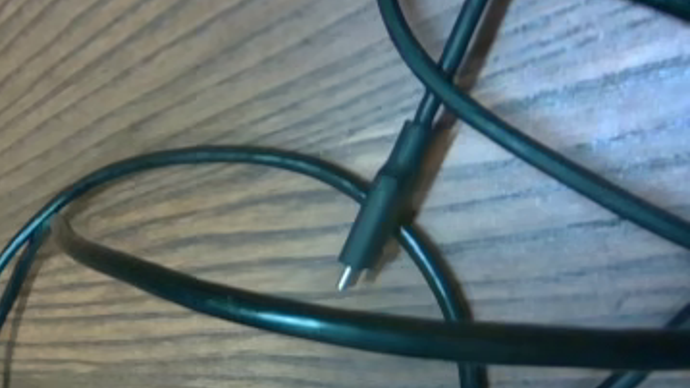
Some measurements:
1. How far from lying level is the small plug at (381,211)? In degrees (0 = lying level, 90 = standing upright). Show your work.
Ends: upper (423,124); lower (342,291)
Axis, lower to upper (right, down, forward): x=0.37, y=-0.92, z=-0.09
Up: x=-0.39, y=0.00, z=-0.92
Result: 4°
